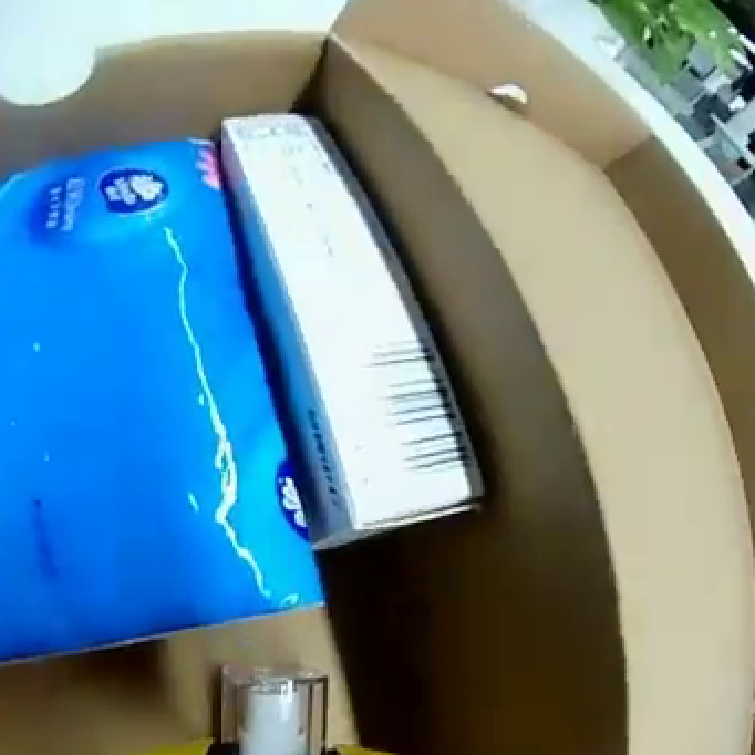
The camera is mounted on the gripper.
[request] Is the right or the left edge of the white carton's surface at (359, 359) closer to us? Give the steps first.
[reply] Normal (right, down, forward): x=0.26, y=-0.43, z=-0.87
Result: left
